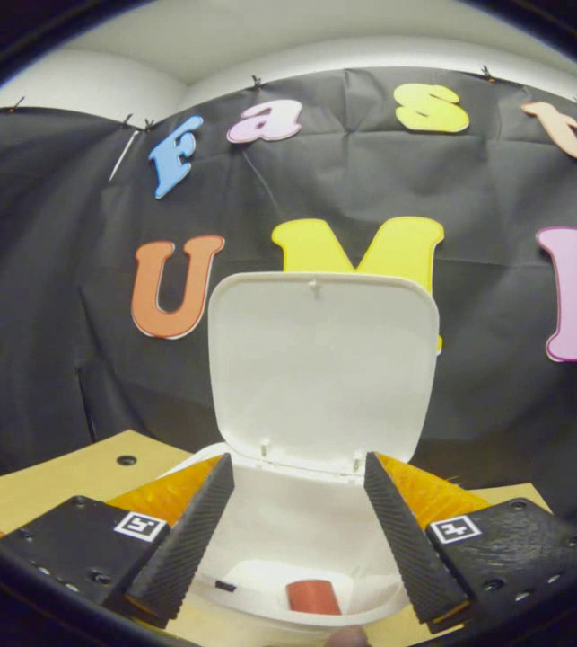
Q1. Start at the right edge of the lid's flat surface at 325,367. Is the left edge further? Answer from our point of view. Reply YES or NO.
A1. YES

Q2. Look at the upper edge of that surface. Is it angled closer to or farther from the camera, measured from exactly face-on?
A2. closer

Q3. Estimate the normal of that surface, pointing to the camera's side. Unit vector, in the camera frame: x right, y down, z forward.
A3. (-0.33, 0.15, -0.93)

